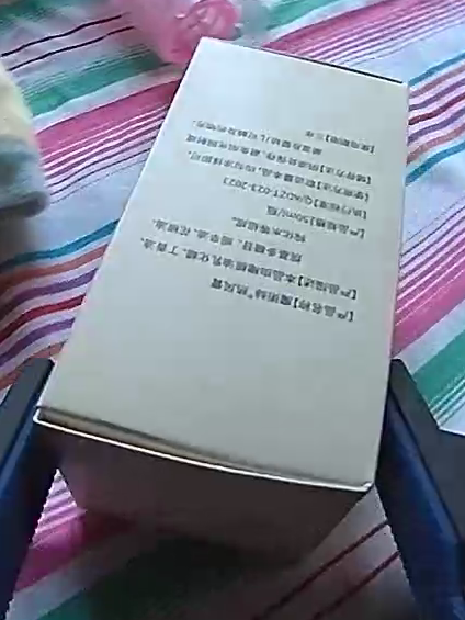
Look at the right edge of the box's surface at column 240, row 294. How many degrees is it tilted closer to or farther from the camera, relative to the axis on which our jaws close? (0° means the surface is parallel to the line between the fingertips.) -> 2 deg farther
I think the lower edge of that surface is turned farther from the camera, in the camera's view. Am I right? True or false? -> false
